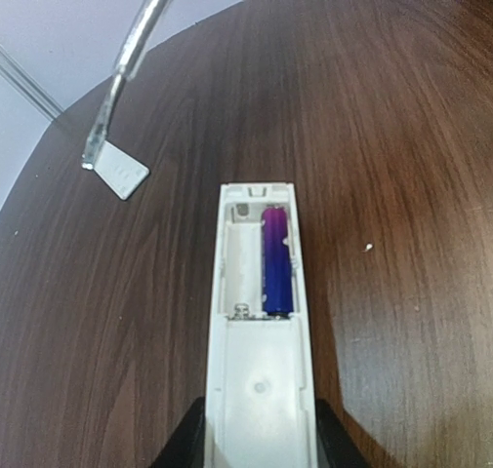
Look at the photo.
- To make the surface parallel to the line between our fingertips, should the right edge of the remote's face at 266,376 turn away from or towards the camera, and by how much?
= turn it 2° away from the camera
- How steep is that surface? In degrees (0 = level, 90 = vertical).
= 25°
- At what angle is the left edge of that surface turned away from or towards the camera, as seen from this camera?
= 1° away
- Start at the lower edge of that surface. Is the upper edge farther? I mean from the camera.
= yes
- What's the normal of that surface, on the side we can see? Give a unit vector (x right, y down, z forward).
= (-0.07, -0.66, -0.75)
